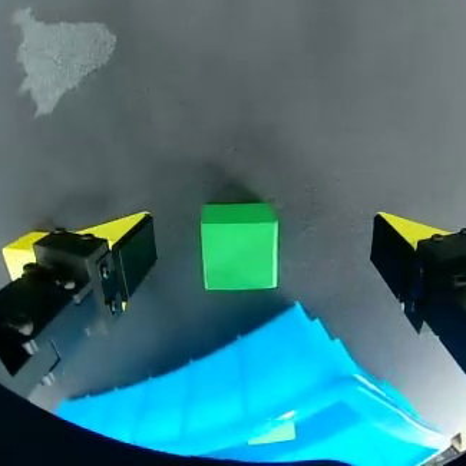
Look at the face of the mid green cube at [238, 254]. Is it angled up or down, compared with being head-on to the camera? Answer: down
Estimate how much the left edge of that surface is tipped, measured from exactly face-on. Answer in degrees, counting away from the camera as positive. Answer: -1
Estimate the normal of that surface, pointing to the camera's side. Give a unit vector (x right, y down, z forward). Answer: [0.00, 0.34, -0.94]
